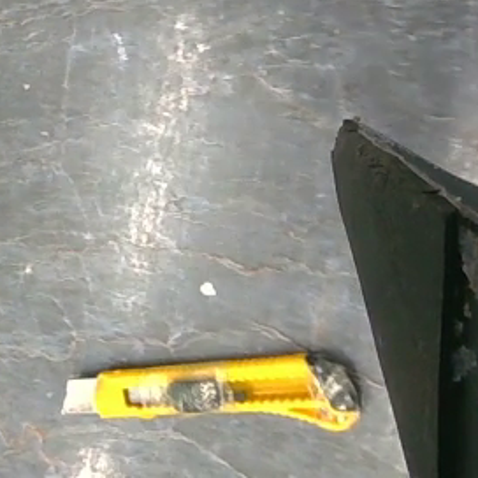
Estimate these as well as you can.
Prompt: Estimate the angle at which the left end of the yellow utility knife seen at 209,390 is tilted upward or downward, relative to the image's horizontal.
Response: Down by 3 deg.

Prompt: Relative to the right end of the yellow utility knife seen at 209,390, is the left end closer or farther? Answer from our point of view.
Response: Farther.

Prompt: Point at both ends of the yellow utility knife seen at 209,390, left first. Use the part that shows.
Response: 64,398 and 356,382

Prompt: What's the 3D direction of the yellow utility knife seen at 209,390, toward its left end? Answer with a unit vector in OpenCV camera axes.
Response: [-0.95, 0.14, 0.28]

